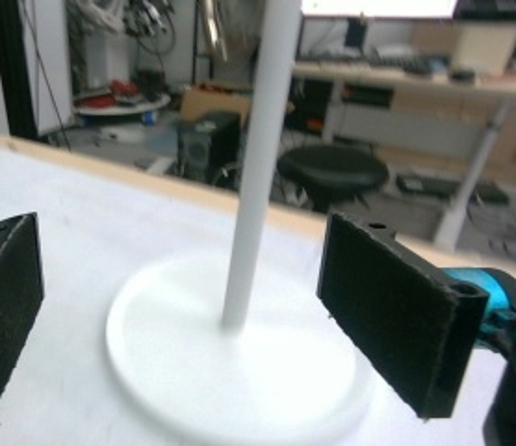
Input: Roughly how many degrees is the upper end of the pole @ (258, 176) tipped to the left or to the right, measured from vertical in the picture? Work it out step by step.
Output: Ends: upper (289, 0); lower (229, 332)
Result: 10° to the right
